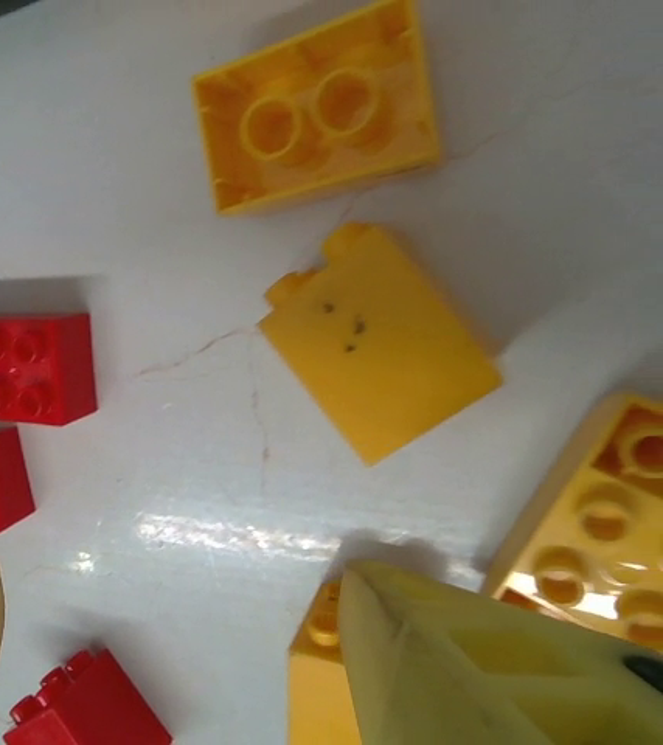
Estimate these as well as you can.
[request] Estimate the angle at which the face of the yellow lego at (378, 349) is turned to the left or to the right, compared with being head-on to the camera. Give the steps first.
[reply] Normal (right, down, forward): (-0.23, 0.19, -0.95)
Result: 9° left
